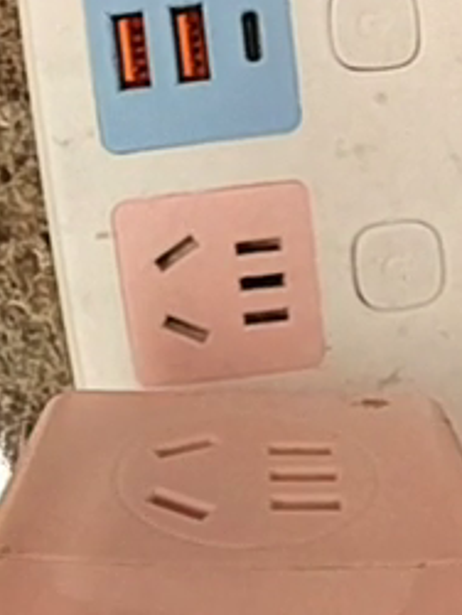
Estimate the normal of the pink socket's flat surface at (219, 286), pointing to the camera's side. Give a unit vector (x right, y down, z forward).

[0.02, 0.26, -0.97]

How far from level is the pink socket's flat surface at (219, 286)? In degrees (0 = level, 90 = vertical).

1°

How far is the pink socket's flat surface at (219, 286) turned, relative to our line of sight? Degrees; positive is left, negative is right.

-1

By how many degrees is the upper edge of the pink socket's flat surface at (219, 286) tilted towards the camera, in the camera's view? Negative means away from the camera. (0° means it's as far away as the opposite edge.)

13

